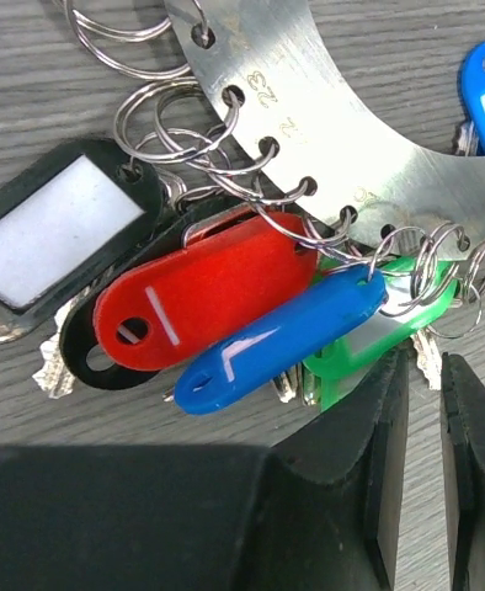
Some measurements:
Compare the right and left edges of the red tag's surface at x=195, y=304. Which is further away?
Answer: Right
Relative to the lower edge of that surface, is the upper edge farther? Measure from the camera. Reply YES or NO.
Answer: NO
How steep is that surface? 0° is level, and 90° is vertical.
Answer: 6 deg
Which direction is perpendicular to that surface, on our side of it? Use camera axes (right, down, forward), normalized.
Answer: x=0.29, y=0.22, z=-0.93
